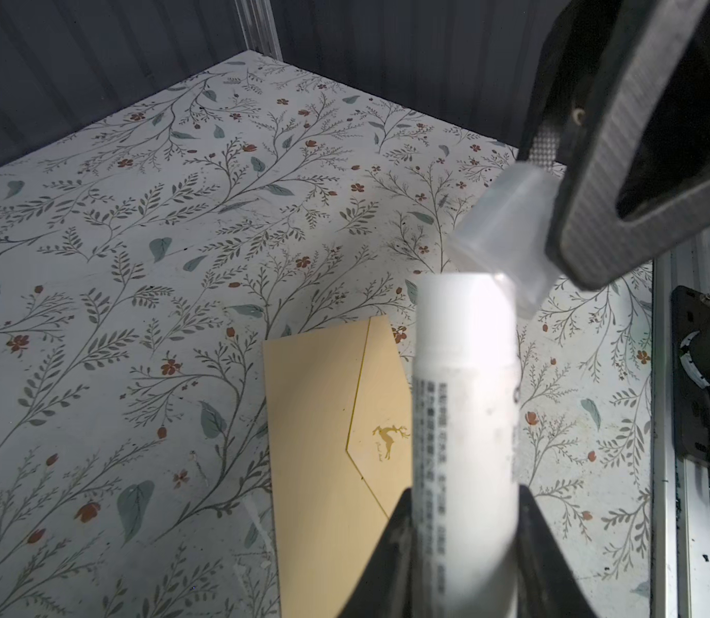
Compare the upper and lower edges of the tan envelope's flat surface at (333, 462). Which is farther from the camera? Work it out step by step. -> Normal (right, down, forward): [-0.09, -0.58, -0.81]
Result: upper
